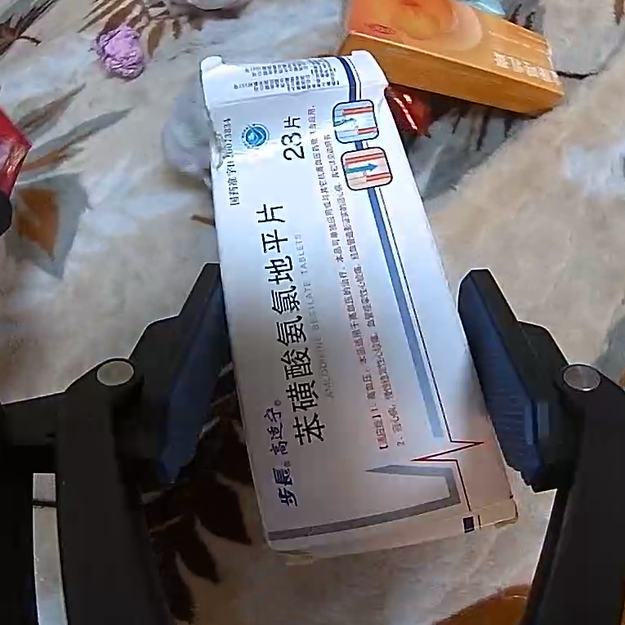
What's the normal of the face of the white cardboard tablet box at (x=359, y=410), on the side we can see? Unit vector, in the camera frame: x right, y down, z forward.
[-0.07, -0.33, -0.94]
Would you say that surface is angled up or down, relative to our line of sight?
up
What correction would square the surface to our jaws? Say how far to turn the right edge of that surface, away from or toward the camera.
turn it 1° away from the camera
